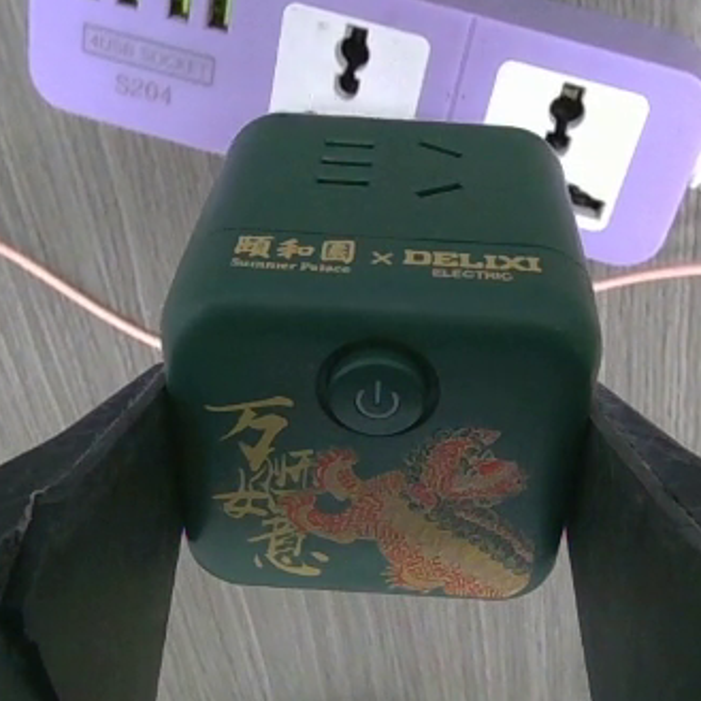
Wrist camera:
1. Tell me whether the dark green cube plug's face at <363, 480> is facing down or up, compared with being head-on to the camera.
Down
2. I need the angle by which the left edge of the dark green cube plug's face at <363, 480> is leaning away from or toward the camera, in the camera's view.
Away by 5°
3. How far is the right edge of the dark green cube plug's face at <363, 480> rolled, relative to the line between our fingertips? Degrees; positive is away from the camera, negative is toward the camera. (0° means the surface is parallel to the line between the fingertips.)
-2
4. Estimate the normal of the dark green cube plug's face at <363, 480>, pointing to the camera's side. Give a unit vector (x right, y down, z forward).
(-0.08, 0.58, -0.81)
